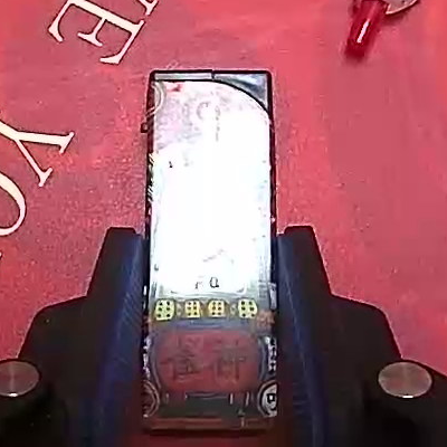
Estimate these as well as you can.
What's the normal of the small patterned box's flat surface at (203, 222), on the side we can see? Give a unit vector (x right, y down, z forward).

[0.03, -0.21, -0.98]

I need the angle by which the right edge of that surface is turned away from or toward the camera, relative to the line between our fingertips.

Away from the camera by 1°.

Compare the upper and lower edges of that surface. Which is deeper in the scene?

The upper edge.

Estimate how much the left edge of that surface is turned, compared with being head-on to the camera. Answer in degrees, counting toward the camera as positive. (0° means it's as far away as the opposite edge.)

0

